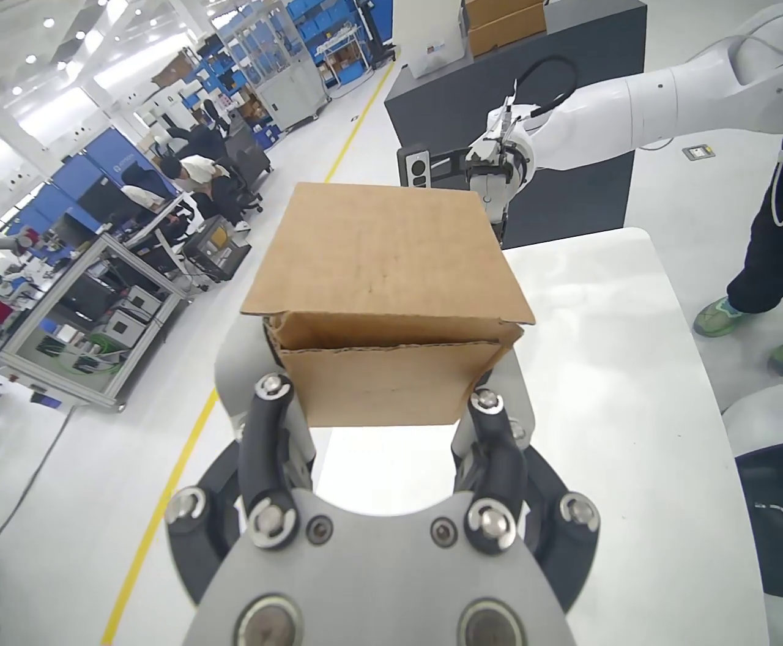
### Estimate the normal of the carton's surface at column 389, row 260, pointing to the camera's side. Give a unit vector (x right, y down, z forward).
(0.07, -0.62, -0.78)

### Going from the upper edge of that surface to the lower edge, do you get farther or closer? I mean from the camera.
closer

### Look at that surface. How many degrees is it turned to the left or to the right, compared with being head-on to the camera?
6° to the right

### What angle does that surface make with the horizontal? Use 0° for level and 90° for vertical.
30°

